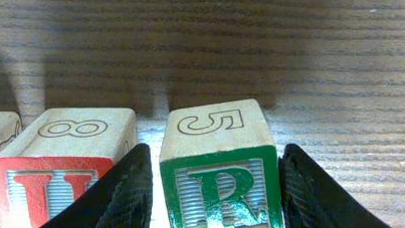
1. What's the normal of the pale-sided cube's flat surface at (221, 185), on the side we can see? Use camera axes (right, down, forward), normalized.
[-0.01, 0.32, -0.95]
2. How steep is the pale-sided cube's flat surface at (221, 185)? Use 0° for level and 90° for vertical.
6°
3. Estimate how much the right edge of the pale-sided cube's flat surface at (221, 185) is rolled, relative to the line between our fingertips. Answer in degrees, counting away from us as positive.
1
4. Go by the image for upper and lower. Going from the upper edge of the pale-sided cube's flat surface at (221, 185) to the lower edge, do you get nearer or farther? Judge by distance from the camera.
farther
